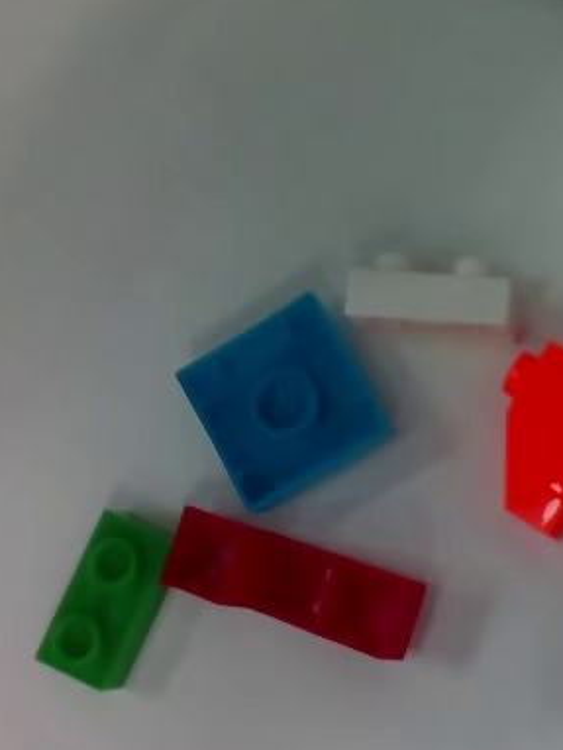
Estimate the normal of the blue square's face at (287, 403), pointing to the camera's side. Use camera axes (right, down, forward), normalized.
(-0.29, -0.15, -0.95)
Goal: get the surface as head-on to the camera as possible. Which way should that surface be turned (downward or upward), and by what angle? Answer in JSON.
{"turn": "down", "degrees": 7}
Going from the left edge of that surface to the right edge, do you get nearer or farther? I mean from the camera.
Nearer
